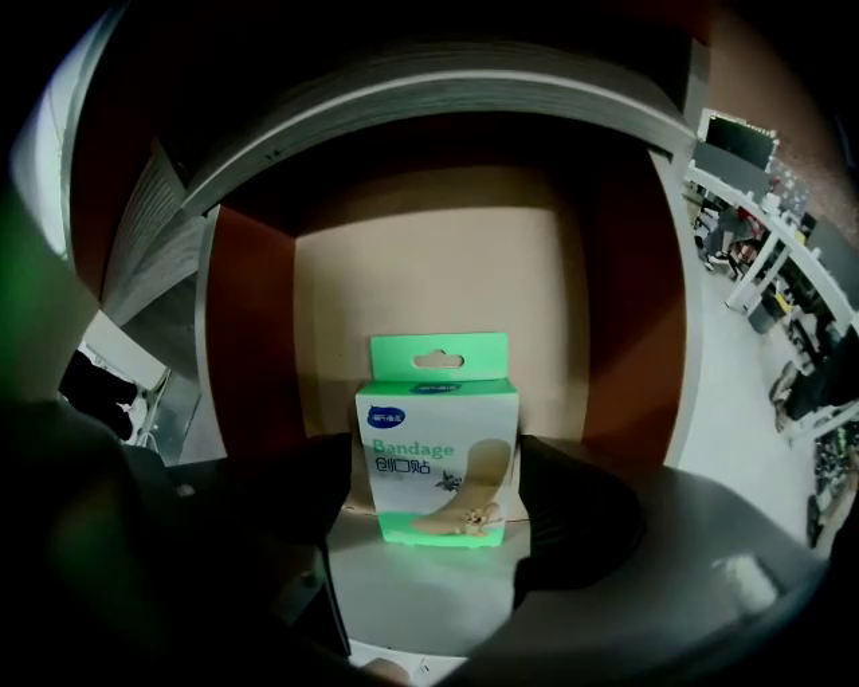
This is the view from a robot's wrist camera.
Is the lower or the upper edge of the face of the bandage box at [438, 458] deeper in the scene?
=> the lower edge
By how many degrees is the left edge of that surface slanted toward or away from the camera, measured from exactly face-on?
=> away from the camera by 3°
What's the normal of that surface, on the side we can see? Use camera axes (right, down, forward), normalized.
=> [-0.08, 0.11, -0.99]
